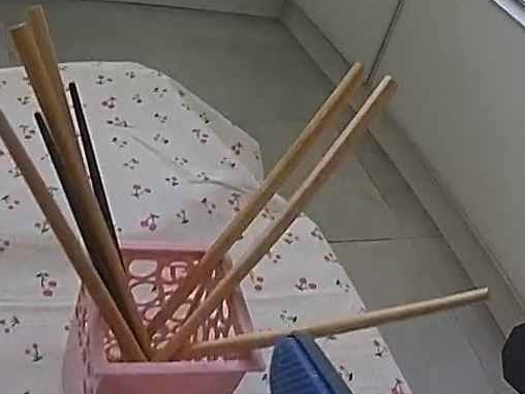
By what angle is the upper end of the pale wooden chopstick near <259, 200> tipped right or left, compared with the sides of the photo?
Right by 39°
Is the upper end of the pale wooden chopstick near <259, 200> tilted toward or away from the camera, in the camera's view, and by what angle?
Toward by 6°
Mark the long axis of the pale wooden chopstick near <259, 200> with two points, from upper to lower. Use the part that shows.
<361, 64> and <149, 330>
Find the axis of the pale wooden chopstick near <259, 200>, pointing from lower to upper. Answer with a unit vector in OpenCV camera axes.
x=0.63, y=-0.77, z=-0.09
